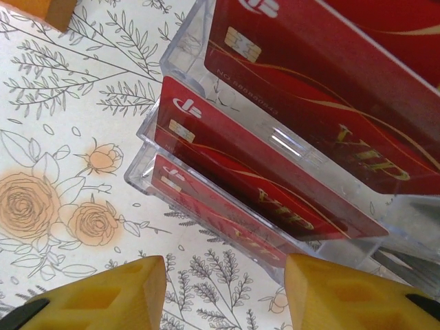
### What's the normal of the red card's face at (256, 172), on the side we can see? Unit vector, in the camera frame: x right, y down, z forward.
(-0.49, 0.78, -0.39)

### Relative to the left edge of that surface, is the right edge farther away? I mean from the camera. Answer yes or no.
No.

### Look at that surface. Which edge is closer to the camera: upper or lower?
Upper.

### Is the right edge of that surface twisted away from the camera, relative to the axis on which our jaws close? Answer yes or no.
No.

